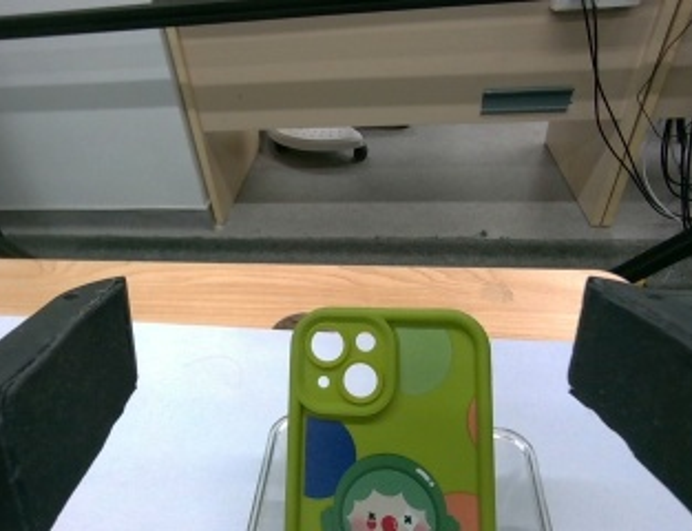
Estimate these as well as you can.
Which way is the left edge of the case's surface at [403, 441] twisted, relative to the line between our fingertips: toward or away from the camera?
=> Away
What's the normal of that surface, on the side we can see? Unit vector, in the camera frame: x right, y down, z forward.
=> [-0.08, -0.16, -0.98]
